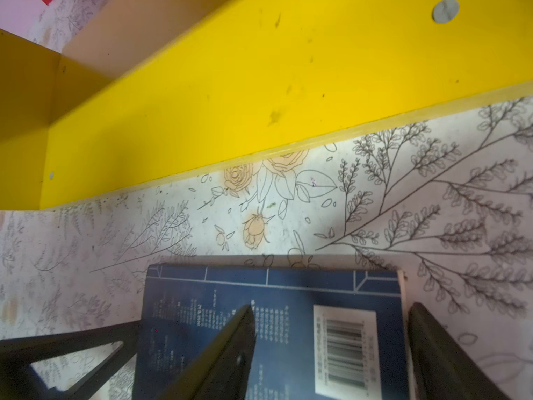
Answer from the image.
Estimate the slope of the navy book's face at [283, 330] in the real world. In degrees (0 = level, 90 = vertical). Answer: 3°
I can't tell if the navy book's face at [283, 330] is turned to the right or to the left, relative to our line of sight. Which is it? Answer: to the left
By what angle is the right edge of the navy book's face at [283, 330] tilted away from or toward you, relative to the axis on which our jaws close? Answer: 27° toward me
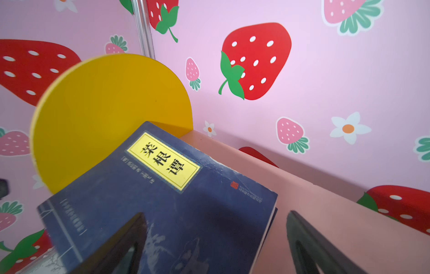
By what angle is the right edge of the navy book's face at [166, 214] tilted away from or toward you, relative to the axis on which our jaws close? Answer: 3° toward me
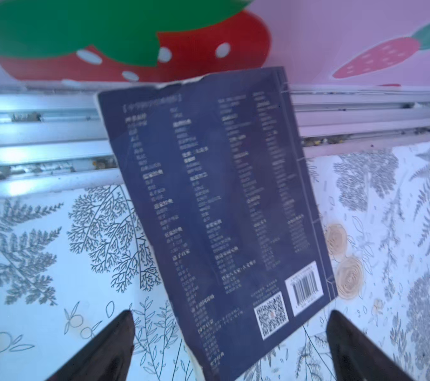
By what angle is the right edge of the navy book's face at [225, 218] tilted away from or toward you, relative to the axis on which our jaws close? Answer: 26° away from me
